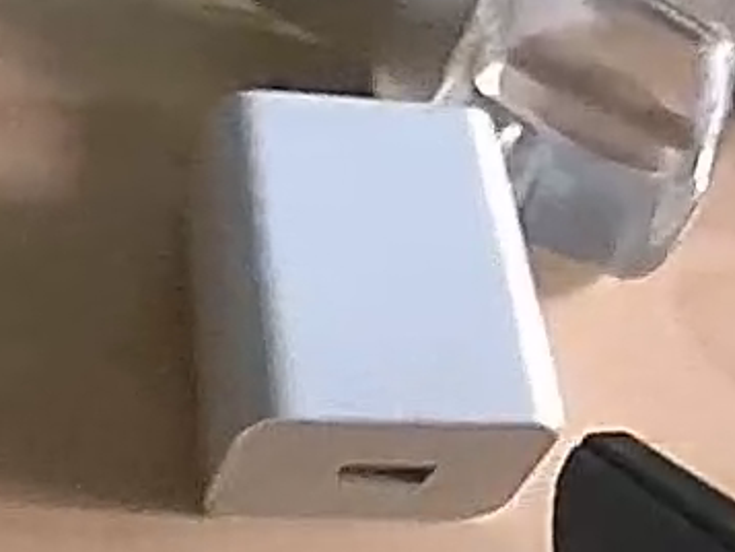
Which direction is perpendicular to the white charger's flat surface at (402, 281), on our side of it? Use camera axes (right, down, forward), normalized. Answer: [0.27, -0.54, -0.80]
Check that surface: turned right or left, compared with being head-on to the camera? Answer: Right.
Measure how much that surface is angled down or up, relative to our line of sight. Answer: 34 deg up.
